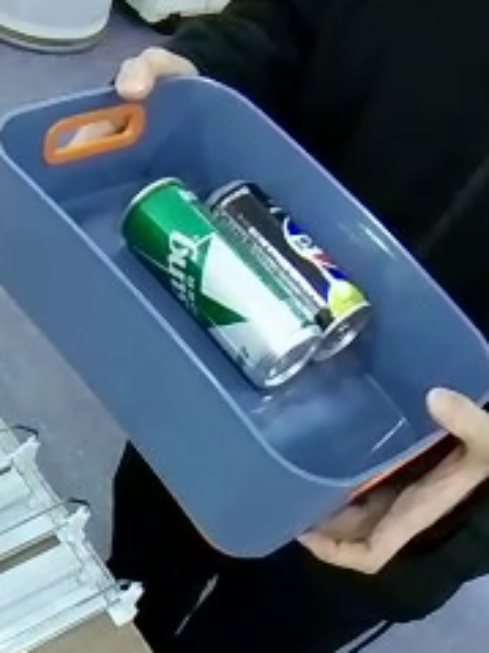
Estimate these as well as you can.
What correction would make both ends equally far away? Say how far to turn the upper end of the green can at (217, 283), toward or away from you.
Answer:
Turn it toward me by 19°
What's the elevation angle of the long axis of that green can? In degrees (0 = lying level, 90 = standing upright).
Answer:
3°
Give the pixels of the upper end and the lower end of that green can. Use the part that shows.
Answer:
(137, 195) and (294, 374)
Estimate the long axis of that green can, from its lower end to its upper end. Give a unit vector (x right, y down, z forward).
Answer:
[-0.62, -0.73, 0.27]
